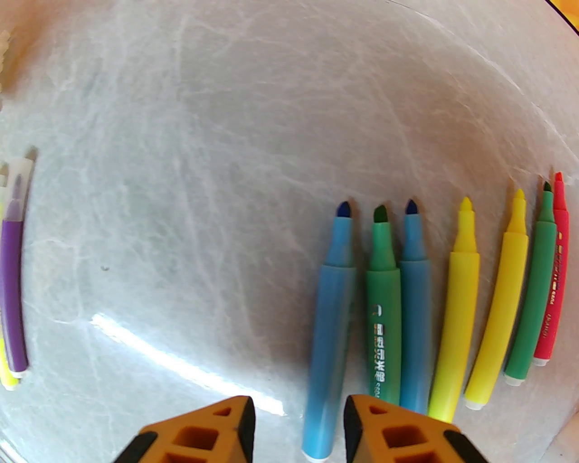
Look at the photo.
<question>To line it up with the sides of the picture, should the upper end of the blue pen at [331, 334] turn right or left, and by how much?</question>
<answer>turn it 6° left</answer>
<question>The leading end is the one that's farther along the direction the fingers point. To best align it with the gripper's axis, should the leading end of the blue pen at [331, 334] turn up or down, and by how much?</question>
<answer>turn it 63° down</answer>
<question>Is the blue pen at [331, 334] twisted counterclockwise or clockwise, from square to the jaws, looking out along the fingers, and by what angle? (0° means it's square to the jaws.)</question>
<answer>5° clockwise</answer>
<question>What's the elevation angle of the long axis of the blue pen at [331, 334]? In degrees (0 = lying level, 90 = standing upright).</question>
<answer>1°</answer>
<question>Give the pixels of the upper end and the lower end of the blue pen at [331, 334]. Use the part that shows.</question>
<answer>[341, 201] and [314, 461]</answer>
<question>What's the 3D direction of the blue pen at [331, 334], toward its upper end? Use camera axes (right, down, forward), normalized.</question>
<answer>(0.07, -1.00, 0.05)</answer>
